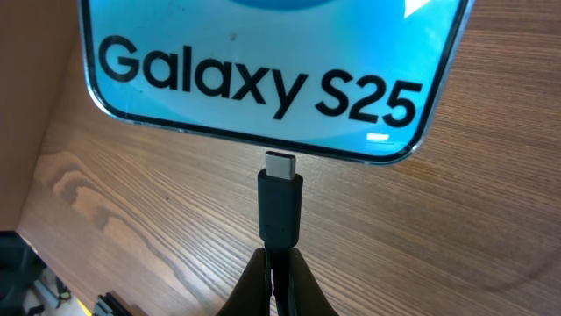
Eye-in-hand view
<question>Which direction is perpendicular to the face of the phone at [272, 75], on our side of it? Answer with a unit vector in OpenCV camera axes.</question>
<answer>(-0.09, 0.33, -0.94)</answer>
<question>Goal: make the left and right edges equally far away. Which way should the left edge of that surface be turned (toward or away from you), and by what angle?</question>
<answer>turn it toward me by 7 deg</answer>
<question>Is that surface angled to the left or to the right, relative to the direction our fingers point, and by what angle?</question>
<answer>to the left by 5 deg</answer>
